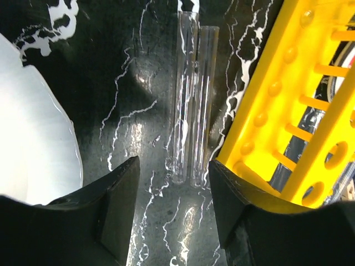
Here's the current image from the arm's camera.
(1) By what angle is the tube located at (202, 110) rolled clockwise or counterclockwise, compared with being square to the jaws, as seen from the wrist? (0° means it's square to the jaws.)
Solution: clockwise by 1°
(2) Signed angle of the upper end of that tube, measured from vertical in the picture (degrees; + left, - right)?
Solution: -4
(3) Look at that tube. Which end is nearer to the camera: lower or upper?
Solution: upper
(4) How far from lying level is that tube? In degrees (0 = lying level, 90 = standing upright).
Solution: 0°
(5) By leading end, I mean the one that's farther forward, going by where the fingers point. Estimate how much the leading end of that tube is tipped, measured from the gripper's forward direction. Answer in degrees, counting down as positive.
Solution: -65
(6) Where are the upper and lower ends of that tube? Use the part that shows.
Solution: (208, 26) and (196, 187)
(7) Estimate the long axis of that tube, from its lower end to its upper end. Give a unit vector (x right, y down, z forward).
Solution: [0.02, -0.92, -0.40]
